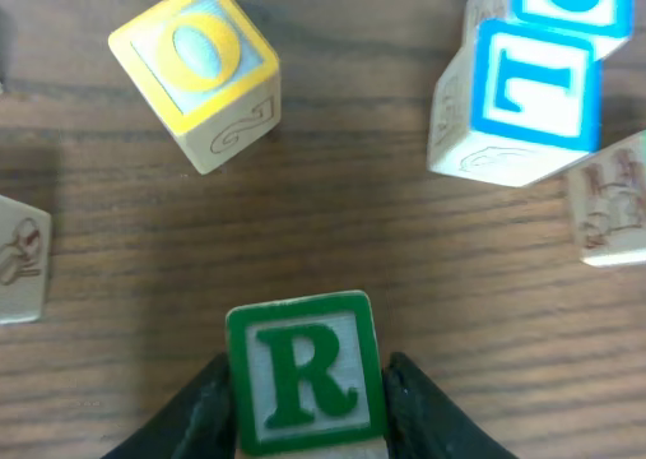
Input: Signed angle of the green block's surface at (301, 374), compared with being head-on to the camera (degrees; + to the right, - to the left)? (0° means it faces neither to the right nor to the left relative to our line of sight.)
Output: 2
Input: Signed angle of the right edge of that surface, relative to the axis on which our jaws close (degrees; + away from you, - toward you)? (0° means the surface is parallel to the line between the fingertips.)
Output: 3
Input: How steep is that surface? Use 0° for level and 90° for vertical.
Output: 4 deg
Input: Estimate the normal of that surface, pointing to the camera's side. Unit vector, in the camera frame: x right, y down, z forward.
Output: x=0.09, y=-0.23, z=-0.97
